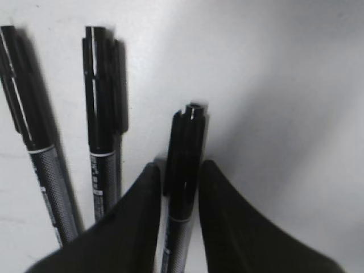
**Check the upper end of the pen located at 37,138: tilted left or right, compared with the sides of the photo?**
Left.

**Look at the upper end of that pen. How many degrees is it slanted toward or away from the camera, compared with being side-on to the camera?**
17° toward.

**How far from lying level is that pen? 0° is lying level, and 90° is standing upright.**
0°.

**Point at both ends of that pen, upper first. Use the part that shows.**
1,26 and 70,241

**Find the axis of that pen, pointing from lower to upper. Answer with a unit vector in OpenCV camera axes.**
x=-0.13, y=-0.92, z=-0.36

